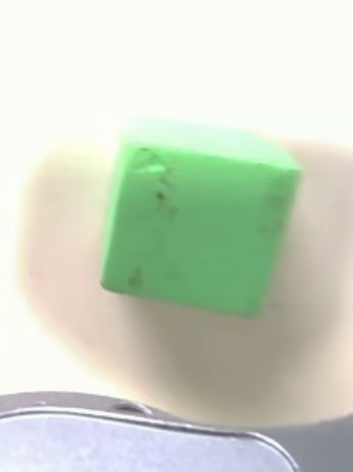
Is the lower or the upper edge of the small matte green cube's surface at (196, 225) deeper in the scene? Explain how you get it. Normal (right, down, forward): x=0.07, y=0.37, z=-0.93
Result: Lower
